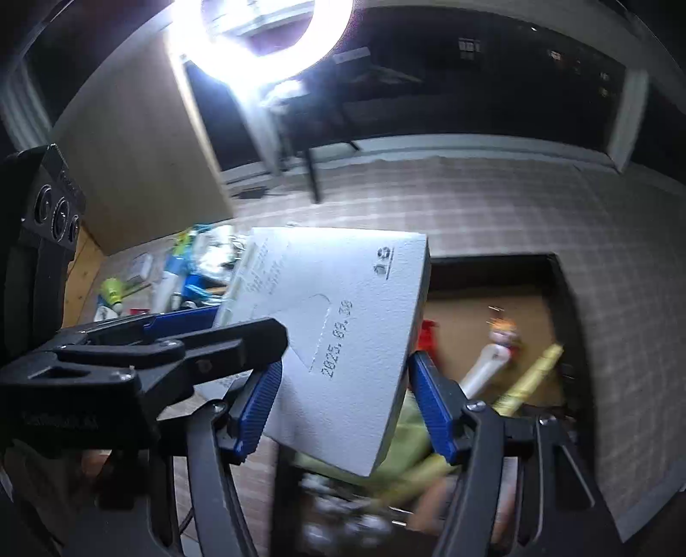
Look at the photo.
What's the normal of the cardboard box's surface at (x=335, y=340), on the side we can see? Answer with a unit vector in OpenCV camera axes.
[-0.35, -0.39, -0.85]
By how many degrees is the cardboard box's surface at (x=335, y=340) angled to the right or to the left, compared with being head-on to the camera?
22 degrees left.
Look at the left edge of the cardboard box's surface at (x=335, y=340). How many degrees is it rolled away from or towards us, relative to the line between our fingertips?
21 degrees away.
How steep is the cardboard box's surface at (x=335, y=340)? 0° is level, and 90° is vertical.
12 degrees.
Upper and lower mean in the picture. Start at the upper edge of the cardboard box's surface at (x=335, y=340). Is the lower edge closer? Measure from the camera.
Yes.
